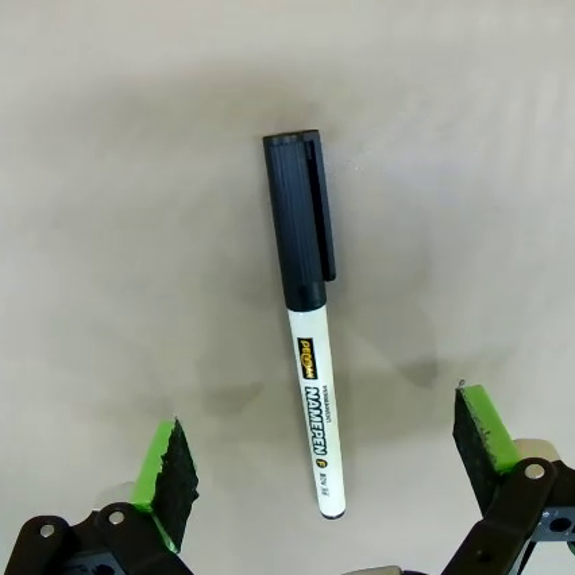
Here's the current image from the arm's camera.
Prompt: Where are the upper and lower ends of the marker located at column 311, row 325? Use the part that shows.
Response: column 290, row 132 and column 330, row 518

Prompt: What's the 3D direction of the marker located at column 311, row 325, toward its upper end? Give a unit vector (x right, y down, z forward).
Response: (-0.11, -0.92, -0.38)

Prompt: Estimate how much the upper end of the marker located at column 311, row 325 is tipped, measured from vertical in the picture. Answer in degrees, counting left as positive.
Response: 6

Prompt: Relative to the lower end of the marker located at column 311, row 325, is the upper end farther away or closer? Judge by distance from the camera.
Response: closer

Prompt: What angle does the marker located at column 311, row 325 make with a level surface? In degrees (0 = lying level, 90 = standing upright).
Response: 2 degrees

